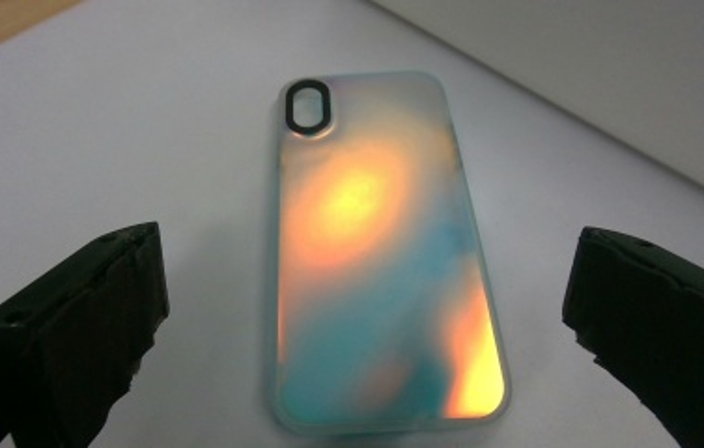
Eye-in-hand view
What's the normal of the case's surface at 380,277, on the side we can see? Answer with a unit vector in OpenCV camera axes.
(0.05, -0.46, -0.88)

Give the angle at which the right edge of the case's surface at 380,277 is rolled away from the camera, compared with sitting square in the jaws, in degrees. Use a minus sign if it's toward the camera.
0

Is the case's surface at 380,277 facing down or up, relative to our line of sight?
up

